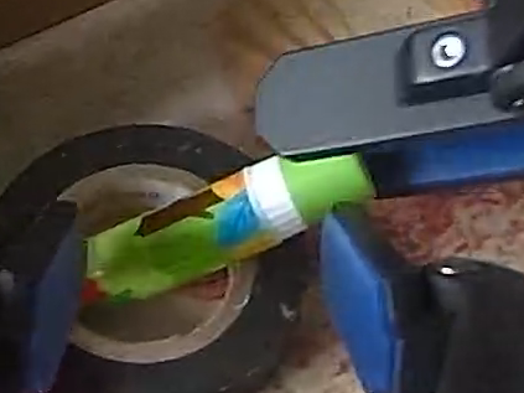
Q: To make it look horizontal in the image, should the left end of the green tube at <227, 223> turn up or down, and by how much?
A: turn it 24 deg up
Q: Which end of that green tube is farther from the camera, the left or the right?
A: the left end
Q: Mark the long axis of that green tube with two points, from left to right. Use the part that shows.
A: <90, 282> and <363, 160>
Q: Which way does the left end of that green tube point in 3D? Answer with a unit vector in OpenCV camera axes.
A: (-0.83, 0.38, 0.41)
